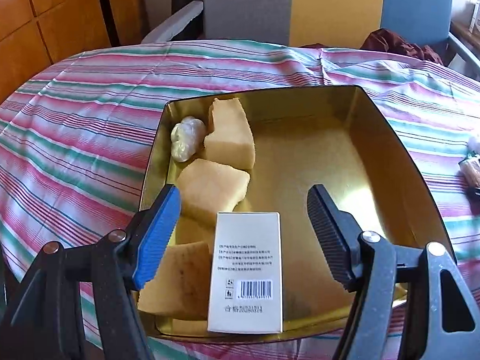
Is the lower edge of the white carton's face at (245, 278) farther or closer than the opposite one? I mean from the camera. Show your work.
Normal (right, down, forward): (-0.08, -0.57, -0.82)
Result: Closer.

